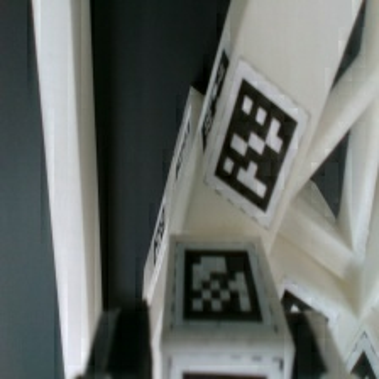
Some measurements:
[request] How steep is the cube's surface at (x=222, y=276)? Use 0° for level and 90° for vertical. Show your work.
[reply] Normal (right, down, forward): [-0.01, -0.92, -0.39]
Up: [-0.01, 0.41, -0.91]
Result: 89°.
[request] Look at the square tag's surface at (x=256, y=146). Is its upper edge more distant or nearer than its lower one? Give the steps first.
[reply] Normal (right, down, forward): [0.01, 0.43, -0.90]
Result: Nearer.
